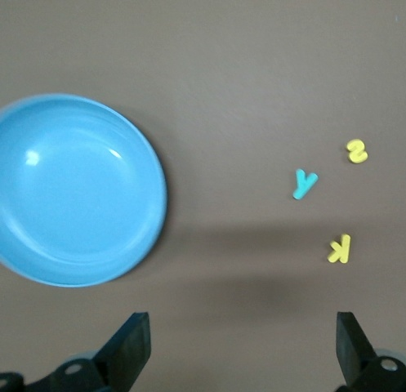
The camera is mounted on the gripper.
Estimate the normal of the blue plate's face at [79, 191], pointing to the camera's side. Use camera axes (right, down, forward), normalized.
[-0.14, 0.09, -0.99]
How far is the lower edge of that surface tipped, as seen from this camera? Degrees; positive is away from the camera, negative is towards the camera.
5
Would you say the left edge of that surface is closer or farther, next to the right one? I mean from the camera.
farther
